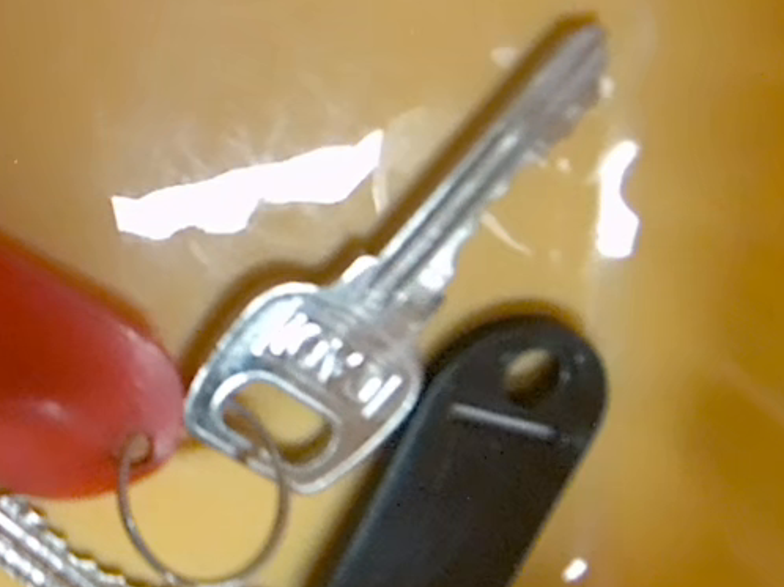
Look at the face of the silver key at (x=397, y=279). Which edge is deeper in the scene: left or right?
right

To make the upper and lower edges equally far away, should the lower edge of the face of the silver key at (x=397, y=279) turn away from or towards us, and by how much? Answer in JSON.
{"turn": "towards", "degrees": 34}

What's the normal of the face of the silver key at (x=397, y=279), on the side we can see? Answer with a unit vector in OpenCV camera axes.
x=0.40, y=0.52, z=-0.75

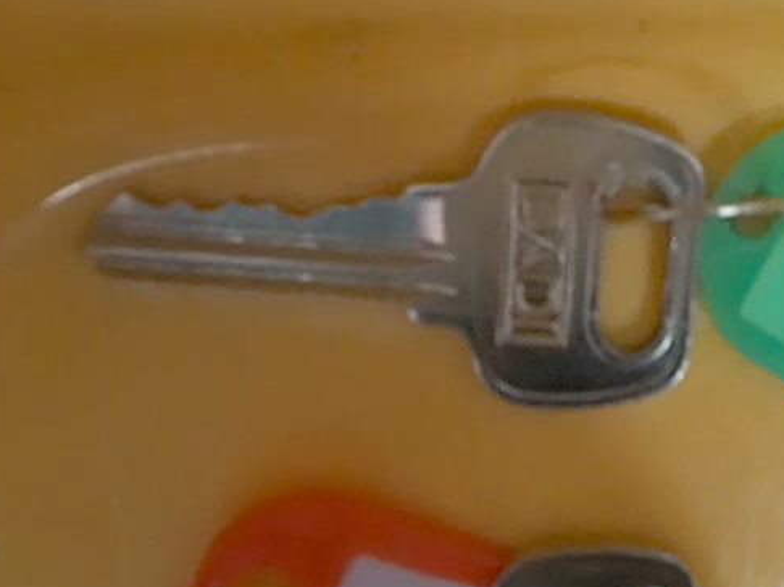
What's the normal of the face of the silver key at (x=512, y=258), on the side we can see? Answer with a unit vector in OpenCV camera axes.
x=-0.13, y=0.29, z=-0.95

